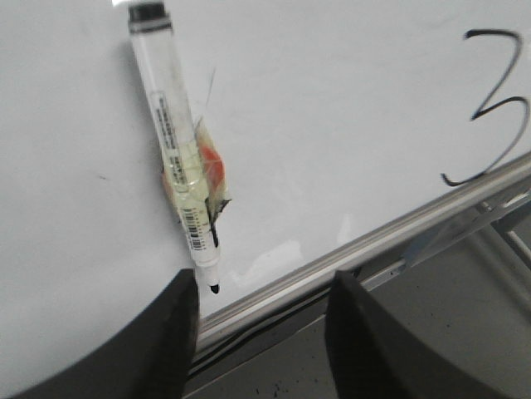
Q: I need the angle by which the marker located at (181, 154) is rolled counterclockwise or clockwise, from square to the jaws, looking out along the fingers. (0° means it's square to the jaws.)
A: 10 degrees counterclockwise
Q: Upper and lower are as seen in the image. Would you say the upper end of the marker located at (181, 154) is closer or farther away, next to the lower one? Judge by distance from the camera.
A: Closer
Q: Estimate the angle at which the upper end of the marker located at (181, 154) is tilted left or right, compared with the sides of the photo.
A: 14 degrees left
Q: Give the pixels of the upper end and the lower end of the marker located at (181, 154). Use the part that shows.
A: (144, 3) and (214, 293)
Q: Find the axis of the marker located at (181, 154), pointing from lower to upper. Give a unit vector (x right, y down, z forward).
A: x=-0.13, y=-0.86, z=-0.49
